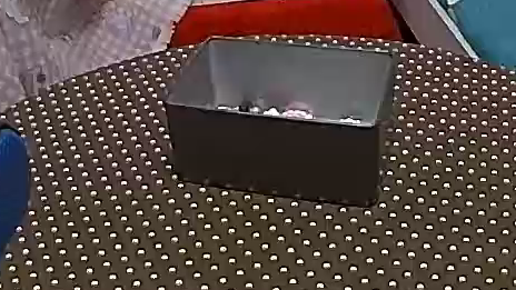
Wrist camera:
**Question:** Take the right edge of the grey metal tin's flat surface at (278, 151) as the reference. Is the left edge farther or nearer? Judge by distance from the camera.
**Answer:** Farther

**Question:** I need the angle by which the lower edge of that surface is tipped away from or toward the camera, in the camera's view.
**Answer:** Away from the camera by 39°

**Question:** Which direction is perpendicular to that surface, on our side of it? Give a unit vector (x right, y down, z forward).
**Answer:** (-0.29, 0.59, -0.75)

